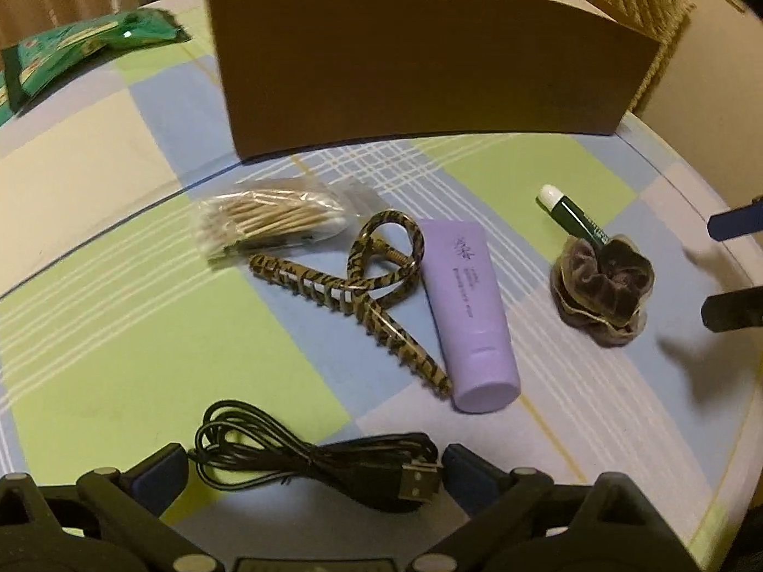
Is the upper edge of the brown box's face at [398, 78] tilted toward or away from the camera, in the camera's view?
toward

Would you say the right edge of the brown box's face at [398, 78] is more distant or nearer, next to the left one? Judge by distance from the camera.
more distant

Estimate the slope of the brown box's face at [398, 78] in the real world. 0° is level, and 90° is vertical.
89 deg

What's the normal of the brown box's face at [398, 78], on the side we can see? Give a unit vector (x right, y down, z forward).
[0.32, 0.83, -0.45]

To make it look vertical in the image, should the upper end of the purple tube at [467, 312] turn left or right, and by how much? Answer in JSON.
{"turn": "right", "degrees": 13}

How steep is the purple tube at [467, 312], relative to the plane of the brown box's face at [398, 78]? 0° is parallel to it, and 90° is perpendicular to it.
72 deg

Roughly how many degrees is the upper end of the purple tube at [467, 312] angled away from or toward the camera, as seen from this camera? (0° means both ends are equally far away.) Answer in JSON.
{"direction": "away", "degrees": 36}

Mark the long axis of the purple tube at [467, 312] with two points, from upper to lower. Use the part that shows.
[441, 213] and [486, 412]

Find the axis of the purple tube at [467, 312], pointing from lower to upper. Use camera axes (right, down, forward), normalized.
[-0.08, -0.77, 0.63]

